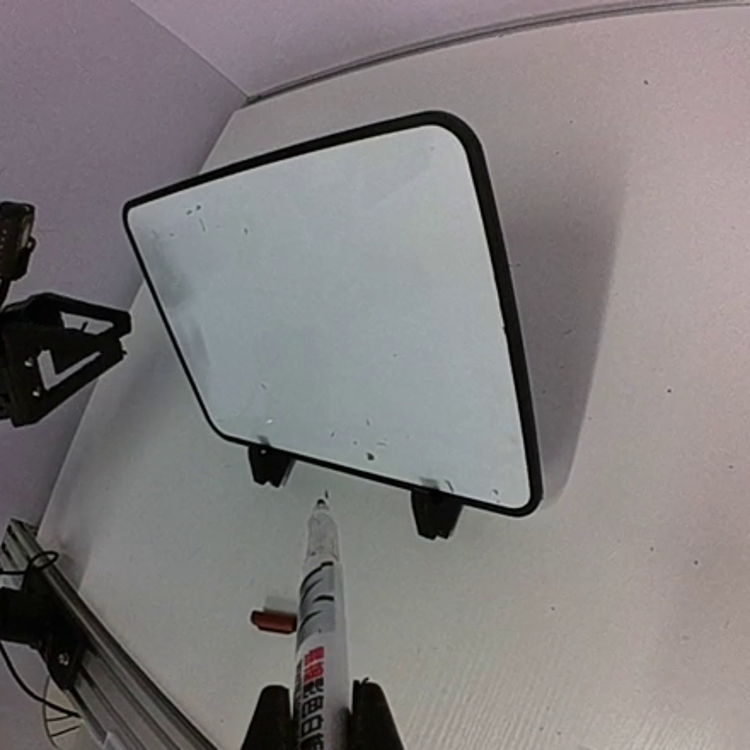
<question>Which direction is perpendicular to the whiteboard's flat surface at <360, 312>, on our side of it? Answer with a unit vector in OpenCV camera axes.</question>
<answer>(-0.58, 0.49, -0.65)</answer>
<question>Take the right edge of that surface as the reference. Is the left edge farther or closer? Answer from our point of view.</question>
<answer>Farther.</answer>
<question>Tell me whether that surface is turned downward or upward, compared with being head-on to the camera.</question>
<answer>Down.</answer>
